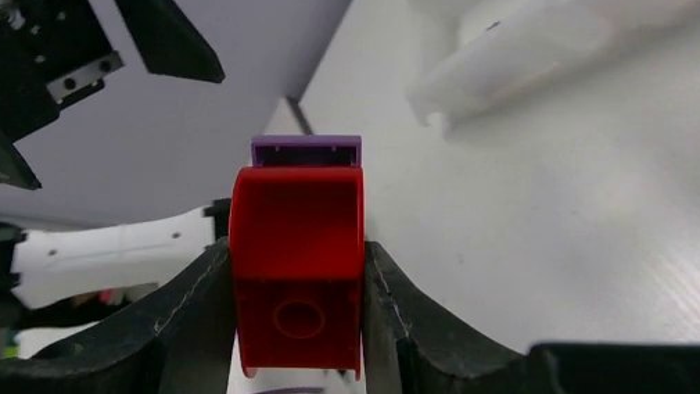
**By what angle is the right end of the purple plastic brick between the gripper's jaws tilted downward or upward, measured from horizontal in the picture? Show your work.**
Ends: right (x=361, y=152); left (x=251, y=150)
Result: down by 1°

